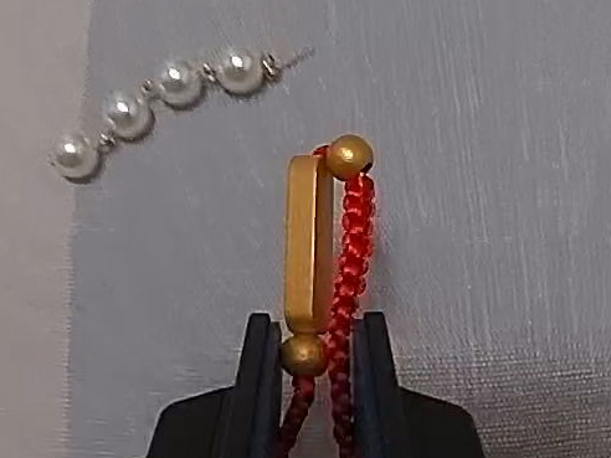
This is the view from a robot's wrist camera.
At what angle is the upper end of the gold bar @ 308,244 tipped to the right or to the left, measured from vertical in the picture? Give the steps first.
Ends: upper 311,154; lower 305,333
Result: 2° right

